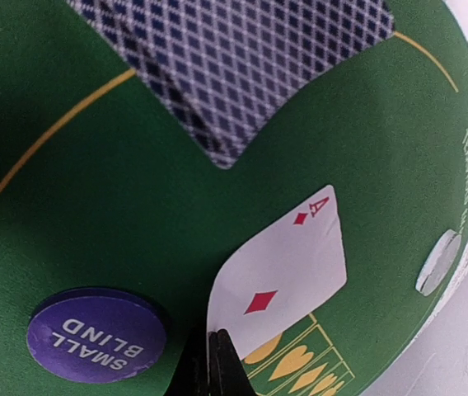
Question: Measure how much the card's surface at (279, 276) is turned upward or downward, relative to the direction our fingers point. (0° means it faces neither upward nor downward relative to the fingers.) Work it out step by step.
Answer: Normal (right, down, forward): x=0.44, y=0.37, z=-0.82
Fingers: x=-0.10, y=-0.43, z=0.90
Result: 2° up.

